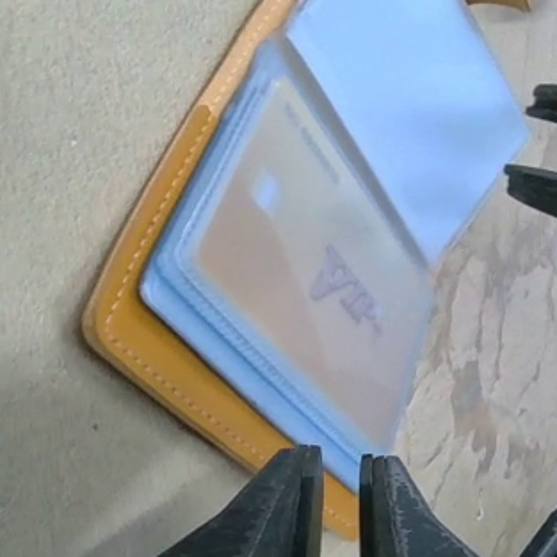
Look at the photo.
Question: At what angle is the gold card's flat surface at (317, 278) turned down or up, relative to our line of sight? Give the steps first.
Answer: Normal (right, down, forward): (0.77, -0.04, -0.63)
Result: 4° up

